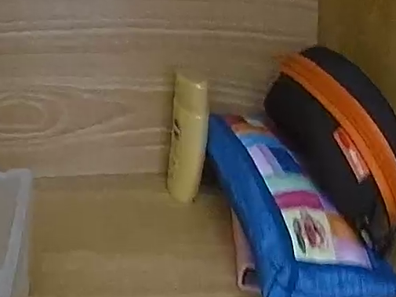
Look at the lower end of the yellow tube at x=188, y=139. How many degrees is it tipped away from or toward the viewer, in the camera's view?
away from the viewer by 25 degrees
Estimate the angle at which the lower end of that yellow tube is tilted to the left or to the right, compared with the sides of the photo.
to the left by 5 degrees
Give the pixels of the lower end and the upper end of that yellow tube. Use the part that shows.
x=180, y=203 and x=192, y=75
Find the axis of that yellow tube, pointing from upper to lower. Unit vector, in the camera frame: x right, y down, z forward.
(-0.13, 0.89, 0.44)
